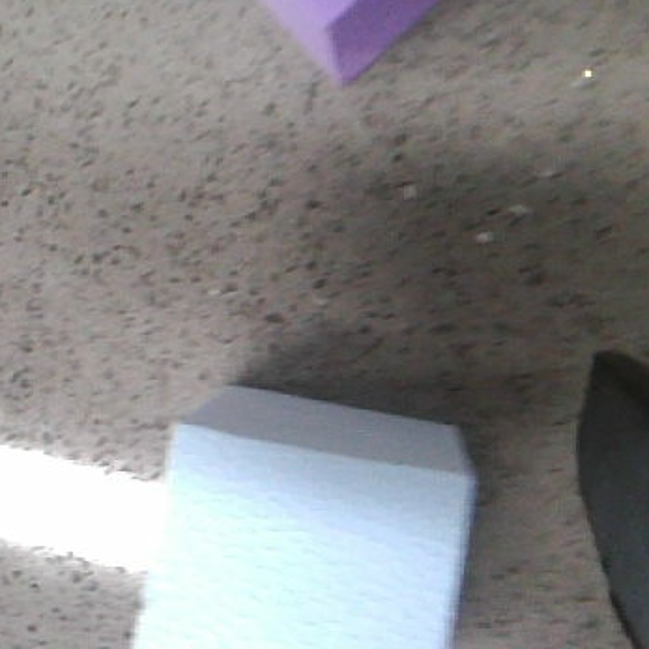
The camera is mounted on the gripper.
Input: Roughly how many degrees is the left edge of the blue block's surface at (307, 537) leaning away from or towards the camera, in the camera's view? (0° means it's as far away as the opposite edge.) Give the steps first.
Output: Normal (right, down, forward): x=-0.04, y=0.05, z=-1.00
Result: 4 degrees away
